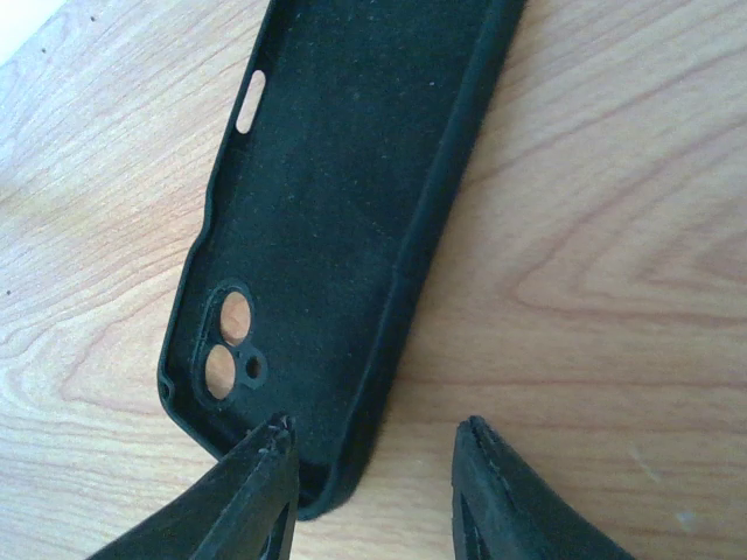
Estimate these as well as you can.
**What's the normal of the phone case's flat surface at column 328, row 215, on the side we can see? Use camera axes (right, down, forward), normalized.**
[-0.56, -0.12, -0.82]

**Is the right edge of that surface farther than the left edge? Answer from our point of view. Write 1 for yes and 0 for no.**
0

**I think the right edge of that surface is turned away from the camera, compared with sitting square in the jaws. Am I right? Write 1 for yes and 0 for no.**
0

